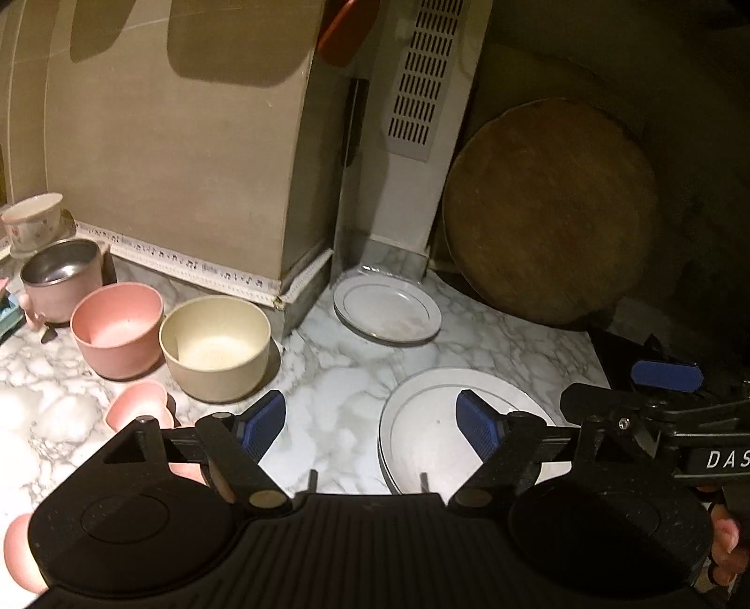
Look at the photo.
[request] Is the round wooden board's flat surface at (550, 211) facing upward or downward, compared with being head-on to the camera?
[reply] Downward
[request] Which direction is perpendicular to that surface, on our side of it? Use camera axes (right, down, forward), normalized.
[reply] [-0.22, 0.52, -0.82]
